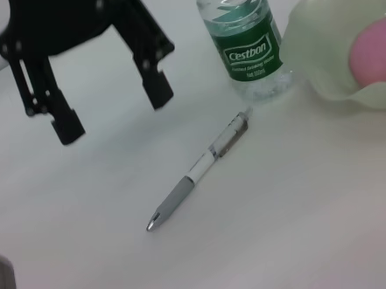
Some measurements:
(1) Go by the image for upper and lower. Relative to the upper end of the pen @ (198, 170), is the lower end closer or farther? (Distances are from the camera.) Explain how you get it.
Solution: Ends: lower (147, 230); upper (249, 113)
Axis, upper to lower (right, down, forward): [-0.63, 0.69, -0.36]
Result: closer
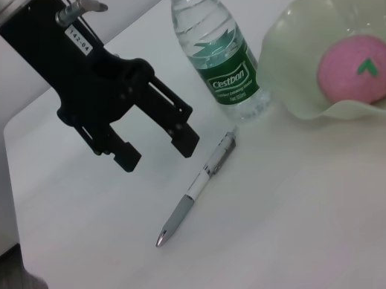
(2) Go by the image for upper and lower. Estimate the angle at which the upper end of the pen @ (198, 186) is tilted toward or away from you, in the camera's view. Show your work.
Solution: Ends: upper (238, 129); lower (156, 246)
Axis, lower to upper (right, down, forward): [0.56, -0.76, 0.34]
Result: 16 deg away
